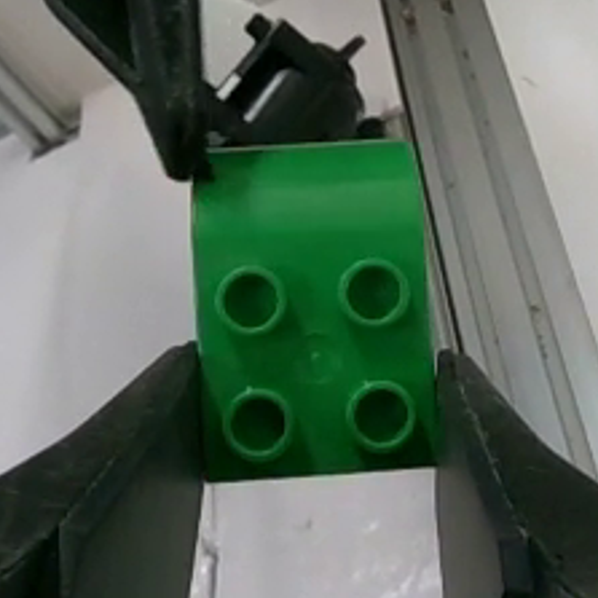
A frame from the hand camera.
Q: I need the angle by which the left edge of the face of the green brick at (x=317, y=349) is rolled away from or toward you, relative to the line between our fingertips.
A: toward me by 3 deg
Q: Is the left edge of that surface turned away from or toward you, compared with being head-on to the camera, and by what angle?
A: 0 deg
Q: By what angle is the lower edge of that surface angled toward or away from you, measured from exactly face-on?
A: away from me by 7 deg
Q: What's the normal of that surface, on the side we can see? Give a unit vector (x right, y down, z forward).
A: [-0.02, 0.08, -1.00]
